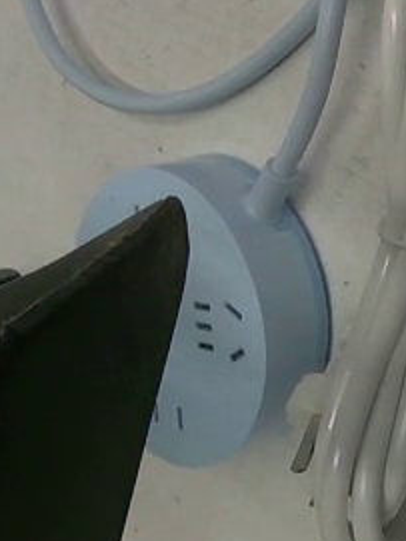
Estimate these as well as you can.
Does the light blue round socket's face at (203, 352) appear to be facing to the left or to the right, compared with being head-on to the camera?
left
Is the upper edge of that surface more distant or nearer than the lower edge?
nearer
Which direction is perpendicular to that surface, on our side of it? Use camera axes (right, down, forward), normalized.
[-0.75, 0.22, -0.63]
